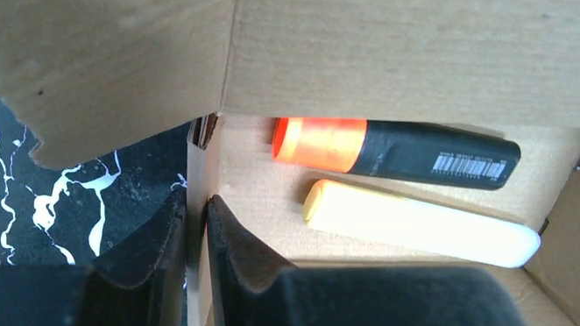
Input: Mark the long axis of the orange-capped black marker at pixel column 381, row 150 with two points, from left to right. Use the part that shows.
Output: column 273, row 137 and column 518, row 167
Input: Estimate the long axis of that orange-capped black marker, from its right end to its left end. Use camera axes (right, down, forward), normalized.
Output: [-0.94, -0.11, -0.33]
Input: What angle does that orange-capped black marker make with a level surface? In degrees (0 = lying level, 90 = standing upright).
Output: 2°
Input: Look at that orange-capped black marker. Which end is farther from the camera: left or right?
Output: right
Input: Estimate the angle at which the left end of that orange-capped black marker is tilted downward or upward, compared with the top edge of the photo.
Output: up by 7°
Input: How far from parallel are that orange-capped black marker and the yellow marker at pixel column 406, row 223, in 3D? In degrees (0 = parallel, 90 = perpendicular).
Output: 6°
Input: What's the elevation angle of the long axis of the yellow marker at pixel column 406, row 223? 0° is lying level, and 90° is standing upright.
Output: 0°
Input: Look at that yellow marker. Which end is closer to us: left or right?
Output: left
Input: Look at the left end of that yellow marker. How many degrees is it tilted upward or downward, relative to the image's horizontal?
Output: up by 12°
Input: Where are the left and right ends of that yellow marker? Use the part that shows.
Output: column 304, row 202 and column 538, row 251
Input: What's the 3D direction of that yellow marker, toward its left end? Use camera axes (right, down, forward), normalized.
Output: [-0.92, -0.21, -0.34]
